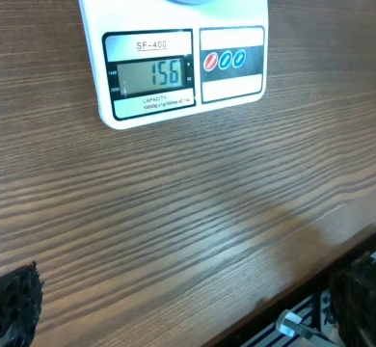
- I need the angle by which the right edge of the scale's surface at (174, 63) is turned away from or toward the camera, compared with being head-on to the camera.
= Away from the camera by 32°
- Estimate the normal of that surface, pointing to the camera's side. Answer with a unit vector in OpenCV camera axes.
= [0.56, 0.30, -0.77]
